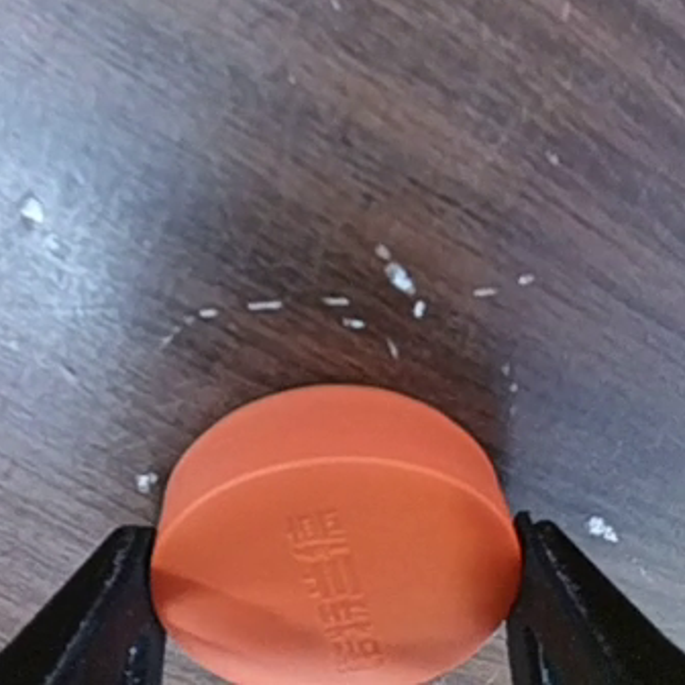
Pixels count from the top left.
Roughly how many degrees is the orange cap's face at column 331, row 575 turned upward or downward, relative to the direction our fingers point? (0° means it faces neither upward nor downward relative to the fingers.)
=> 17 degrees up
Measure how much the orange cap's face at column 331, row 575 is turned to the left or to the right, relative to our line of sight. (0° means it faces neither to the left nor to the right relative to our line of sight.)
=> 3 degrees right
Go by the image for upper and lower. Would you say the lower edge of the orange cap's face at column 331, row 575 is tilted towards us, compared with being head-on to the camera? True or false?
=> false
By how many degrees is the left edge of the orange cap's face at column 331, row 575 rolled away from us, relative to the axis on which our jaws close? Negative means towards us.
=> -3
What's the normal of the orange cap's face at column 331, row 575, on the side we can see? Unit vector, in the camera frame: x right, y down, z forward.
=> x=0.06, y=0.32, z=-0.95
